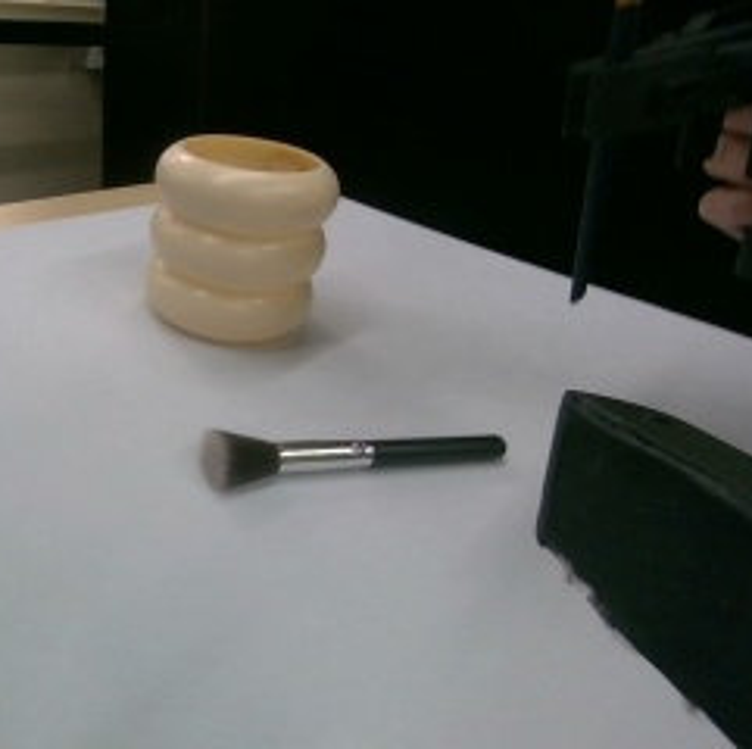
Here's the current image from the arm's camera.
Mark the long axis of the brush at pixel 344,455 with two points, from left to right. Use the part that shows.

200,463 and 504,447

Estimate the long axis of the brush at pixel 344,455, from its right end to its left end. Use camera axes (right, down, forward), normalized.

[-0.83, 0.01, -0.56]

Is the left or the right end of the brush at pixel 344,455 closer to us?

the left end

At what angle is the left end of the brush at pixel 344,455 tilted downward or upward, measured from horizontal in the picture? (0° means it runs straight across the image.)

downward by 3°

